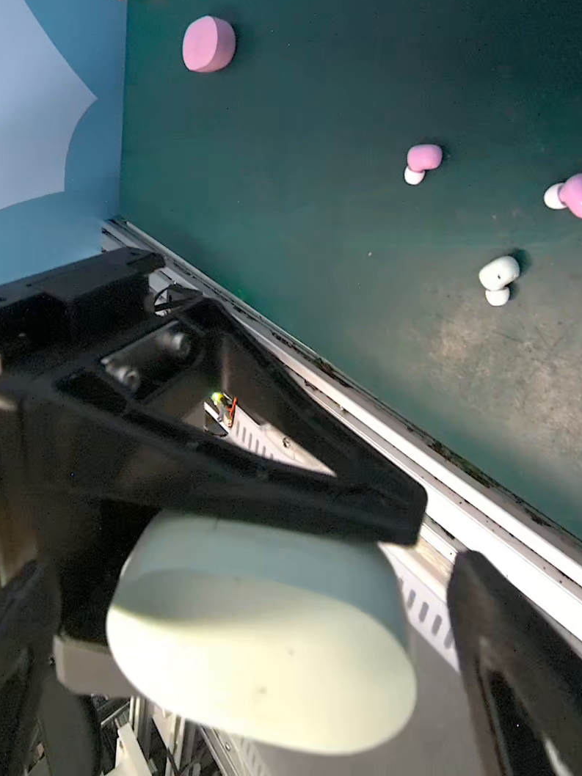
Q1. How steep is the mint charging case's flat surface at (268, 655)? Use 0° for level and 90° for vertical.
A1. 39°

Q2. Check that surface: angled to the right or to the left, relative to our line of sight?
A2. left

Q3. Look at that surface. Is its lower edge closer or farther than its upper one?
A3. farther

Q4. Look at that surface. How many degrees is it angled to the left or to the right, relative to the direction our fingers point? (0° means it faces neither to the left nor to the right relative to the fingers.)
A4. 14° left

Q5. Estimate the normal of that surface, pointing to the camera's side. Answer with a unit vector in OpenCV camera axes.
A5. (-0.13, 0.40, -0.91)

